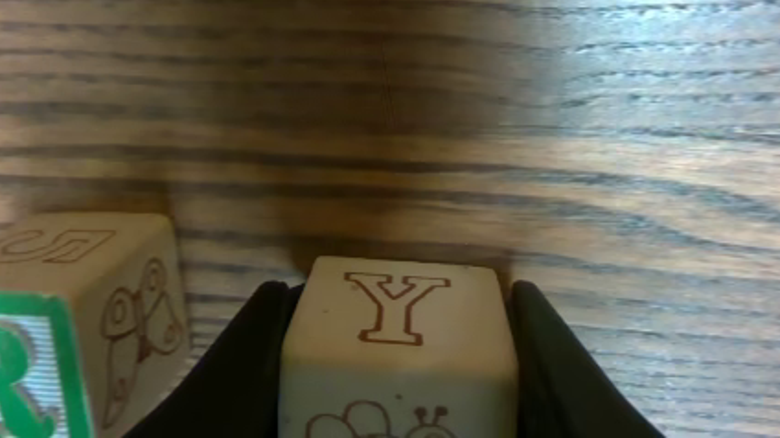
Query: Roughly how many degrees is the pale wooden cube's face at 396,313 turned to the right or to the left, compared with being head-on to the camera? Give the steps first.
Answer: Normal (right, down, forward): x=0.05, y=-0.91, z=-0.41
Result: 6 degrees to the right
